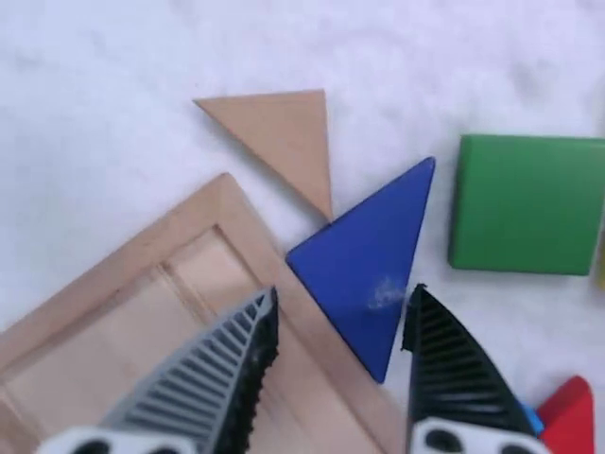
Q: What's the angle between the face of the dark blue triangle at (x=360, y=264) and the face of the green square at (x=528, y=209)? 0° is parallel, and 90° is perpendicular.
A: 1 deg
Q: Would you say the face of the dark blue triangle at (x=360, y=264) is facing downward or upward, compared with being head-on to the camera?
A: Downward
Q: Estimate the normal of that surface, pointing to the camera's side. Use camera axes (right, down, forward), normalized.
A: (-0.18, 0.15, -0.97)
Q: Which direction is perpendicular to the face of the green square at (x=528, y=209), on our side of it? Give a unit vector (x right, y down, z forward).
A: (-0.17, 0.14, -0.97)
